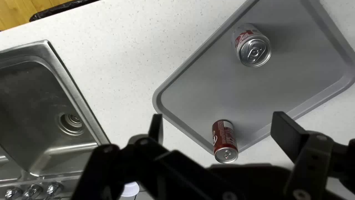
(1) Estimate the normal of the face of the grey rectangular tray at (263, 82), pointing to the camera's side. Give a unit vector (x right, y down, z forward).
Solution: x=-0.10, y=0.52, z=-0.85
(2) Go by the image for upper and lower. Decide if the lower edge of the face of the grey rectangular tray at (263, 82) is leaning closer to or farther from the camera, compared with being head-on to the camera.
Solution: Farther.
